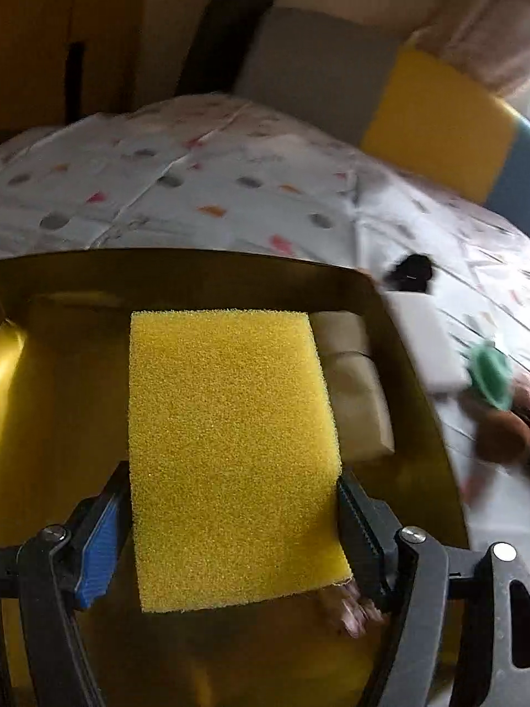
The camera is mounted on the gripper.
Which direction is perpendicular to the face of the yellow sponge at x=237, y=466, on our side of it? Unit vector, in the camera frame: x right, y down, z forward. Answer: x=0.19, y=-0.46, z=-0.87
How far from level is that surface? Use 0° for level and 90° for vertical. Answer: 9 degrees.
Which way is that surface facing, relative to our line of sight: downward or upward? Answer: Up.
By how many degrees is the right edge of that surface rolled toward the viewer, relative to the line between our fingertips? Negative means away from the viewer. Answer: -5
